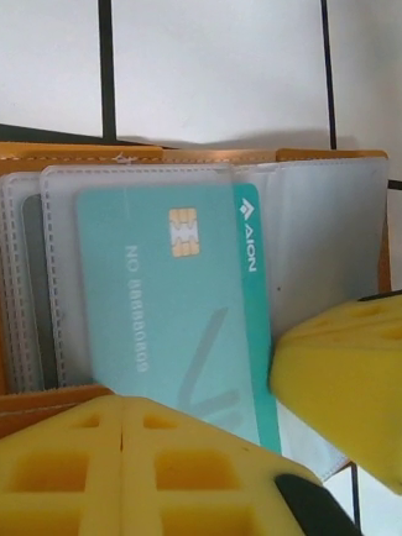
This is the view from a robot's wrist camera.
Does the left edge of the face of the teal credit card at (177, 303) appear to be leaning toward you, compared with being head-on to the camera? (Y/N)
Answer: Y
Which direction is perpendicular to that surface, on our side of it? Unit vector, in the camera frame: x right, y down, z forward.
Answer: [0.70, -0.02, -0.72]
